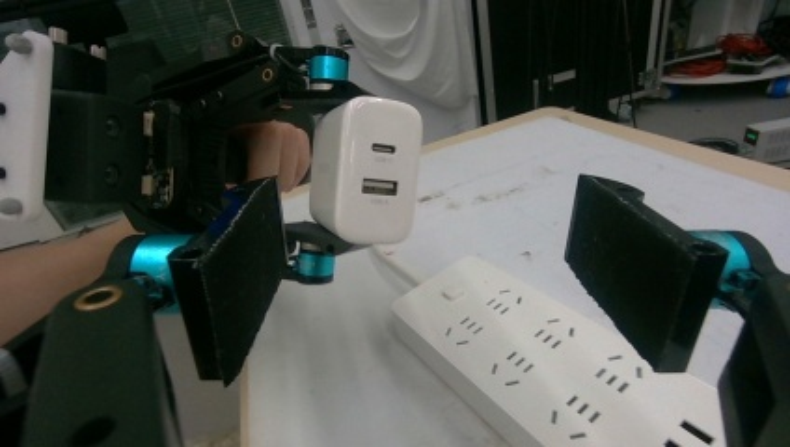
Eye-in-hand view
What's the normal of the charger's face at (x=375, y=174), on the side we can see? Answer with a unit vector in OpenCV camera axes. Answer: (0.37, 0.14, -0.92)
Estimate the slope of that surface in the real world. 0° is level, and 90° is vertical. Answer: 74 degrees
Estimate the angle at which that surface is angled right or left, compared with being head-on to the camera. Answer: 19 degrees right
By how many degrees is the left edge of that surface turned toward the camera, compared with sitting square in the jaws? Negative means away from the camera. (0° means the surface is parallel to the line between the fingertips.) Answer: 21
